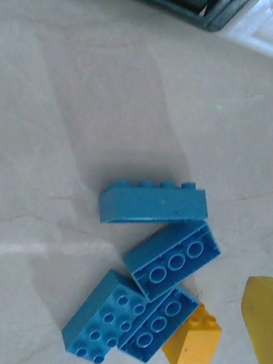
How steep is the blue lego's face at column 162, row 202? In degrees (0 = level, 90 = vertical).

27 deg

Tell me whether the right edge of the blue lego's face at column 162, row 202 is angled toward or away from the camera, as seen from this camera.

away

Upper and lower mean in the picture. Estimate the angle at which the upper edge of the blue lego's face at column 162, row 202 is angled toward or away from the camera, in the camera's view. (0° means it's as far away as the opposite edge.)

6 deg away

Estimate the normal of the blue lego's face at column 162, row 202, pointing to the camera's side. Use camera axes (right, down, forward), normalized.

x=0.39, y=-0.16, z=-0.91

